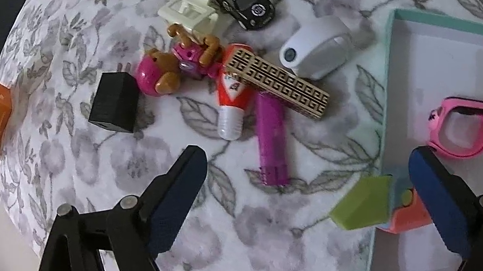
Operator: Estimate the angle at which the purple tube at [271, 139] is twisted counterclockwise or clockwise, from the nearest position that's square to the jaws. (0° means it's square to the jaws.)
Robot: Counterclockwise by 8 deg.
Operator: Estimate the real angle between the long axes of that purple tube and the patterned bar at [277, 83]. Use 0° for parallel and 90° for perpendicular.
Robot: 60 deg.
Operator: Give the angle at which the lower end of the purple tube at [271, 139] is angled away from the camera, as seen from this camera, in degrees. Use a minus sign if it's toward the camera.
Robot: -9
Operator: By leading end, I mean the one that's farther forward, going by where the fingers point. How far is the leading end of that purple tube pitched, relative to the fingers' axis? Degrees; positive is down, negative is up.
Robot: -52
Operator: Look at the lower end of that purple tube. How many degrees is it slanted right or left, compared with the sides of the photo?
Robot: Right by 5 deg.
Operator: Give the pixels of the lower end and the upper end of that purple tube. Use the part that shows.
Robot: [275, 186] and [267, 91]
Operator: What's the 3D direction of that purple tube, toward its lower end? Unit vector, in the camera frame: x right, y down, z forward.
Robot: [0.04, 0.98, -0.18]
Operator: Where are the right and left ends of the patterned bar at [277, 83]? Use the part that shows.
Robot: [325, 109] and [229, 56]
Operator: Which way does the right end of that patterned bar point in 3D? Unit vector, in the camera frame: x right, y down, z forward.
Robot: [0.88, 0.48, 0.00]
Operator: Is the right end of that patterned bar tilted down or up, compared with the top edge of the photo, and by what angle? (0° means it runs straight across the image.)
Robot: Down by 29 deg.
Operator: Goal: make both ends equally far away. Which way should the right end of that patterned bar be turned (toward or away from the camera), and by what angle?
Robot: Turn it toward the camera by 2 deg.
